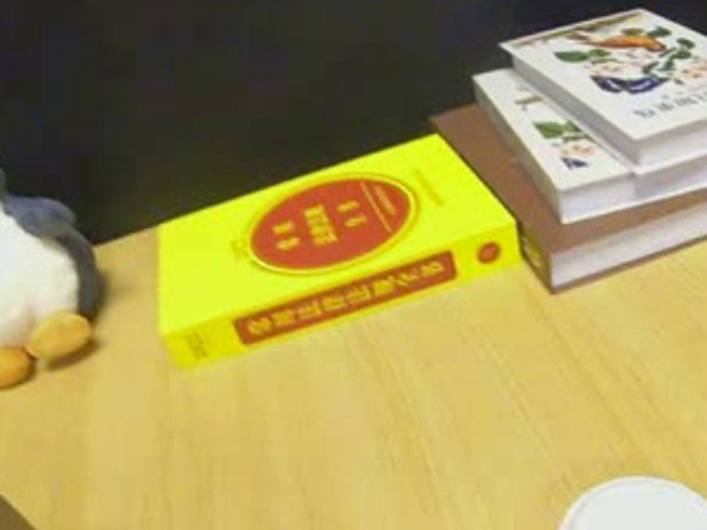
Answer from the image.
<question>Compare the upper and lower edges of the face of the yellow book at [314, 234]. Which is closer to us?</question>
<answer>the lower edge</answer>
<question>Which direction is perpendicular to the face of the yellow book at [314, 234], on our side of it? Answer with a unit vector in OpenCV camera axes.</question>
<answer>x=-0.24, y=-0.79, z=-0.57</answer>
